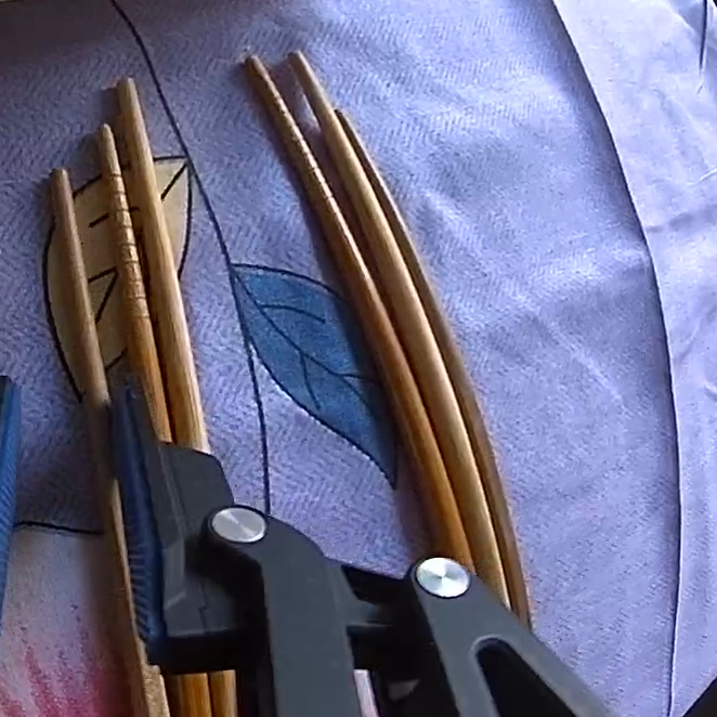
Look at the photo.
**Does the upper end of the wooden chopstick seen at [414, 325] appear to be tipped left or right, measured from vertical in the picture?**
left

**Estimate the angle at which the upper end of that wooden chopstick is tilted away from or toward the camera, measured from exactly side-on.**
toward the camera by 4 degrees

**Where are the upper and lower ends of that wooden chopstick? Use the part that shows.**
[291, 53] and [496, 608]

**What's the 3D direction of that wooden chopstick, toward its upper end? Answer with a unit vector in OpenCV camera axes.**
(-0.36, -0.93, -0.07)

